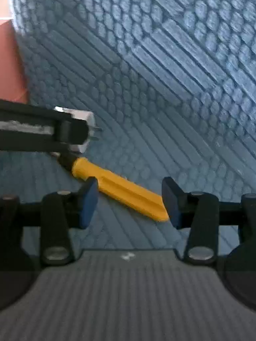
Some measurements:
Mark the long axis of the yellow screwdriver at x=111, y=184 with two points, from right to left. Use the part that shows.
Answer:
x=170, y=214 and x=53, y=151
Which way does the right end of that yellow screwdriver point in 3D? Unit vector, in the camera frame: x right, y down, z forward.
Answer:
[0.84, 0.42, -0.35]
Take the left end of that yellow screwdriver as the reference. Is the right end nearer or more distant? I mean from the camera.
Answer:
nearer
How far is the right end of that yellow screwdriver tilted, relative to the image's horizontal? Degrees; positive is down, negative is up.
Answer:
29
